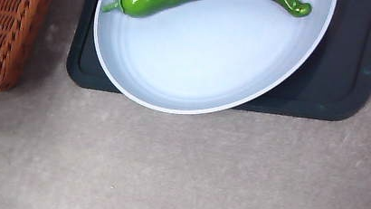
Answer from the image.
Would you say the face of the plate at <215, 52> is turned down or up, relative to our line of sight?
Up.
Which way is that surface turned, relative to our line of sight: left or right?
Left.
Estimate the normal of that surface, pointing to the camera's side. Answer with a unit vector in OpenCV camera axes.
[-0.17, -0.42, -0.89]
